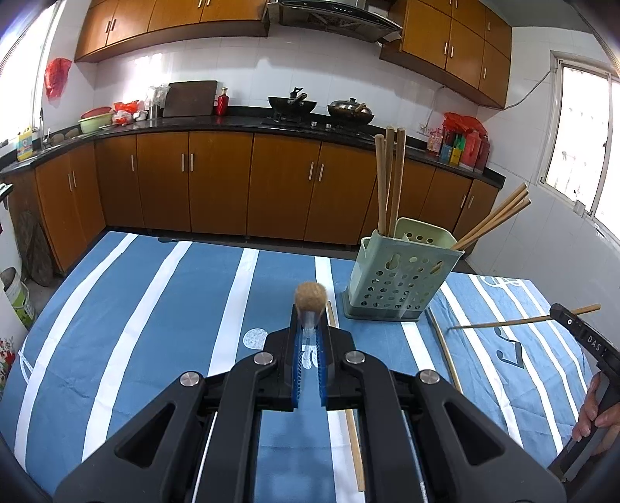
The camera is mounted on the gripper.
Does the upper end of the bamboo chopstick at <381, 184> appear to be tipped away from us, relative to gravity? no
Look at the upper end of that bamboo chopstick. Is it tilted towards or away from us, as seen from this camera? towards
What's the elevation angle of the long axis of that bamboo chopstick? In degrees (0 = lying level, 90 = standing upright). 63 deg
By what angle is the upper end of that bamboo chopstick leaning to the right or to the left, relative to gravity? 16 deg left
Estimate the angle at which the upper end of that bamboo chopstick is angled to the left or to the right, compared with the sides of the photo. 1 deg left
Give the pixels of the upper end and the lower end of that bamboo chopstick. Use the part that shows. <379, 134> and <381, 235>
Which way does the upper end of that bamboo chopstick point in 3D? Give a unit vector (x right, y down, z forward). (-0.21, -0.63, -0.74)
